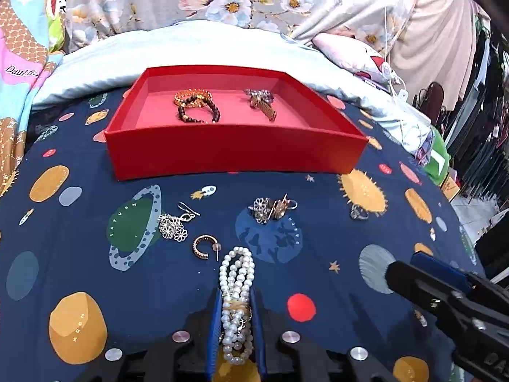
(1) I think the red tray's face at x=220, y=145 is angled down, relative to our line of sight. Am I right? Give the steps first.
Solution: Normal (right, down, forward): [0.25, 0.71, -0.66]
Result: Yes
